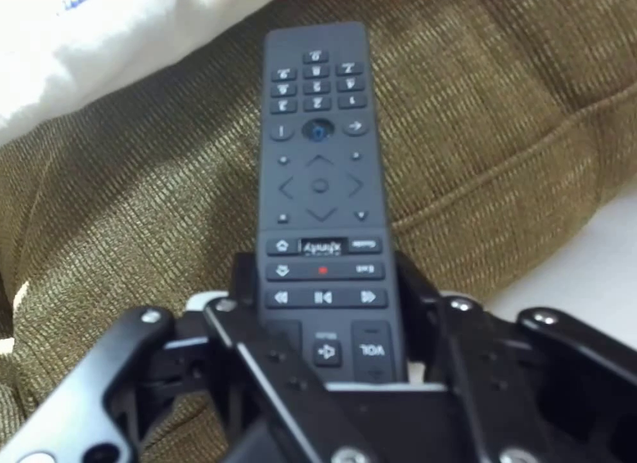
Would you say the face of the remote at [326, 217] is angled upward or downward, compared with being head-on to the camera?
Up.
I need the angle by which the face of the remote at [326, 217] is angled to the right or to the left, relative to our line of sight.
2° right.
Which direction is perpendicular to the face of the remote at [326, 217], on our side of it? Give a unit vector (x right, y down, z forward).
(0.01, -0.47, -0.88)
